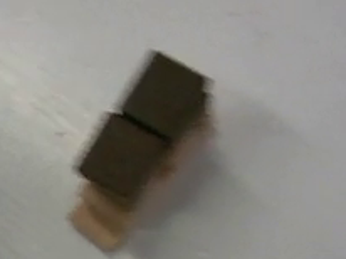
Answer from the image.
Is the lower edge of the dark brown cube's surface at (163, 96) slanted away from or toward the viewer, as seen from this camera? toward the viewer
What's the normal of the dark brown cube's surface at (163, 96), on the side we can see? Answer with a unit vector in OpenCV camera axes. (-0.01, -0.29, -0.96)
